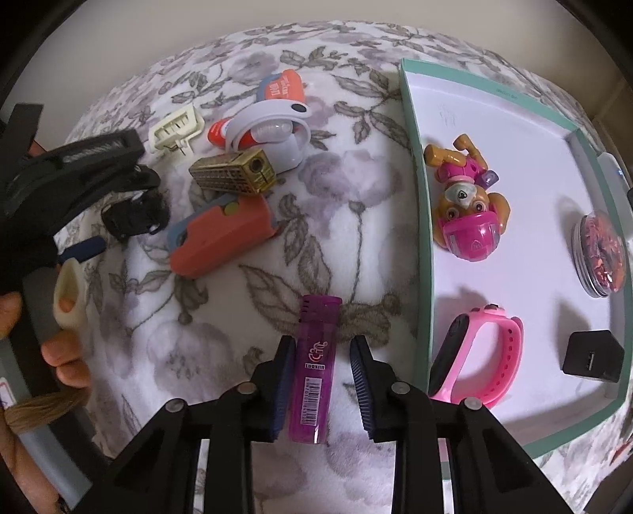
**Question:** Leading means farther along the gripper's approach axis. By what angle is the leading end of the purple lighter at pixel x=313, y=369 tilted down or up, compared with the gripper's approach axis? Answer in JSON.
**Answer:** {"direction": "up", "degrees": 64}

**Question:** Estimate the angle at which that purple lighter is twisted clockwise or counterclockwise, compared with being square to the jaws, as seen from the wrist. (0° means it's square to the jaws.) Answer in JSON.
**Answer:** {"direction": "clockwise", "degrees": 7}

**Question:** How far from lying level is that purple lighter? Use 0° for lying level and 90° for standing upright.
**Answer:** 0 degrees

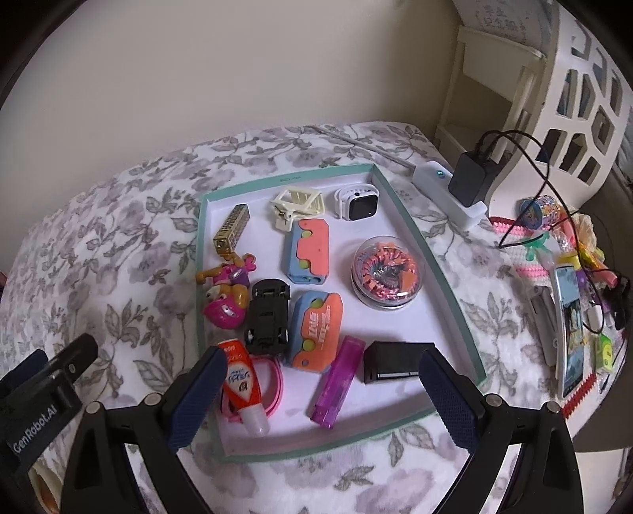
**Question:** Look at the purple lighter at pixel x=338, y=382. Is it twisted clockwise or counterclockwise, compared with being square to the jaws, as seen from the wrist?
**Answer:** Clockwise

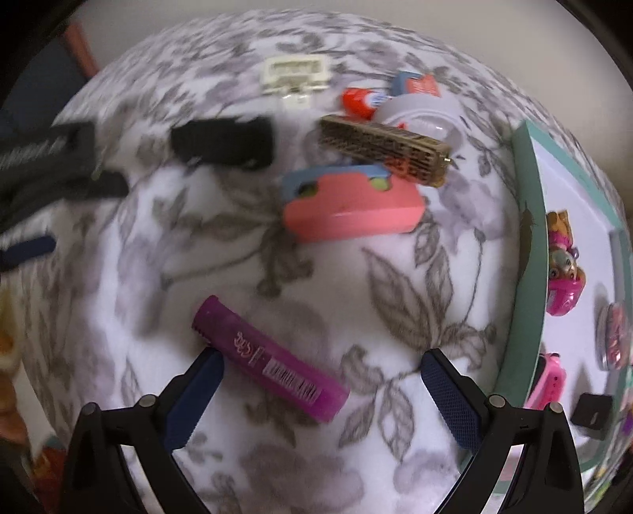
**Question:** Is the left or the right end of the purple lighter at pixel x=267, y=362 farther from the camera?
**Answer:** Left

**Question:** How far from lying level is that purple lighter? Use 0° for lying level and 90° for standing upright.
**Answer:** 2 degrees

